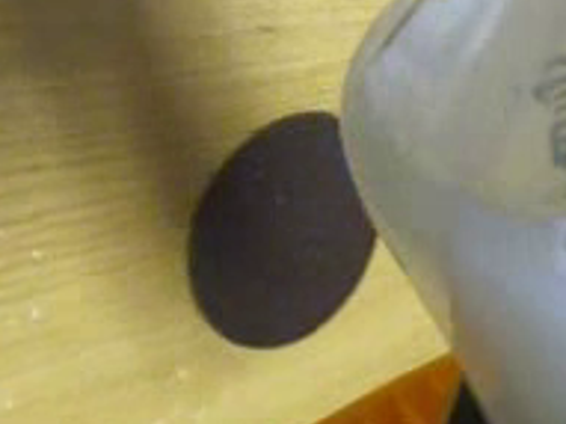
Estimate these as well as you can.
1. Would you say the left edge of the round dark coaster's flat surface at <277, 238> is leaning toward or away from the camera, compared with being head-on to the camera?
Toward
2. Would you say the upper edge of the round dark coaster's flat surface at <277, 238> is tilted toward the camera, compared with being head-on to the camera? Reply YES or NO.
YES
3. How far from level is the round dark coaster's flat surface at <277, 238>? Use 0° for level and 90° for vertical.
1 deg
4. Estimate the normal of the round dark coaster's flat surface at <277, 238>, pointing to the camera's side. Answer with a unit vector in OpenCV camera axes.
x=0.69, y=0.29, z=-0.66
